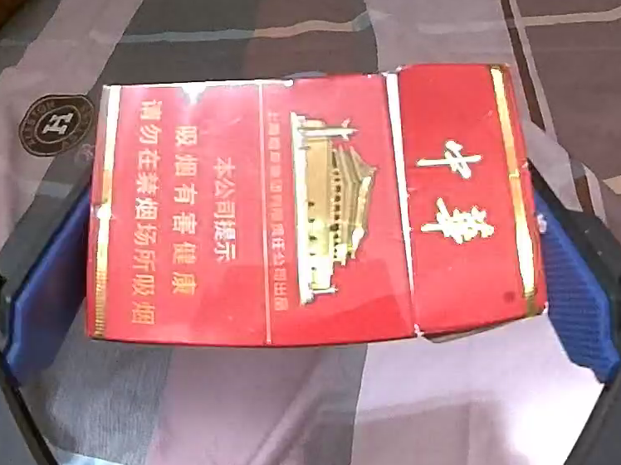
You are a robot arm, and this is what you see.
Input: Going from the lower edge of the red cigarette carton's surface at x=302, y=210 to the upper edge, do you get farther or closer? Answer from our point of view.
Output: farther
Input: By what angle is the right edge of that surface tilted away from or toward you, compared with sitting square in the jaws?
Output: 0°
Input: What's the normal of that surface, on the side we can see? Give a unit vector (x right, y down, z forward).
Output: (0.00, -0.17, -0.99)
